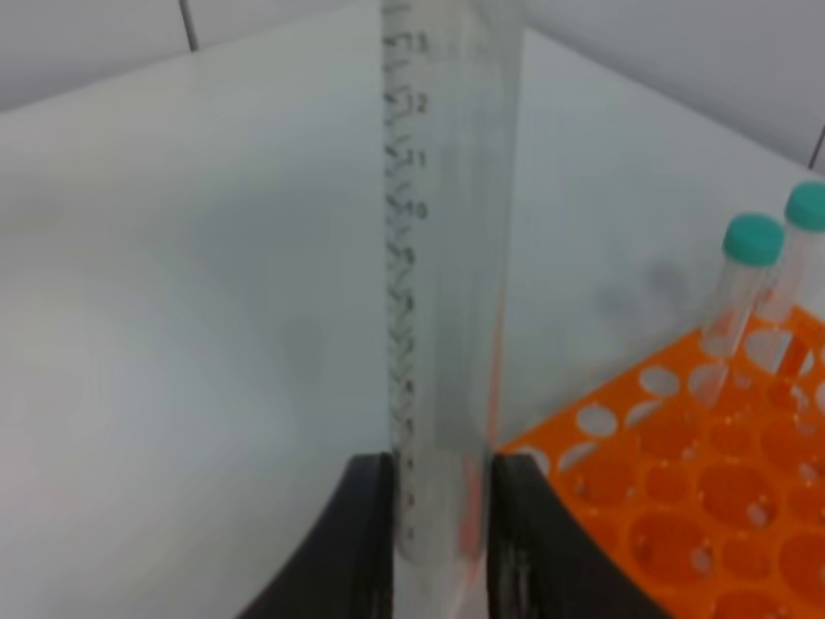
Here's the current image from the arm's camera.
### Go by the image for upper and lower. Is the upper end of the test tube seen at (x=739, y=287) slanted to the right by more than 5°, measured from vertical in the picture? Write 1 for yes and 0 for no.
1

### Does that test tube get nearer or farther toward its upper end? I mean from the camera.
Nearer

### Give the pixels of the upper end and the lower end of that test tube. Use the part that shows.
(x=765, y=215) and (x=713, y=357)

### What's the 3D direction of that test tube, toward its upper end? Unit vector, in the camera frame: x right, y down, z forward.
x=-0.08, y=-0.64, z=-0.77

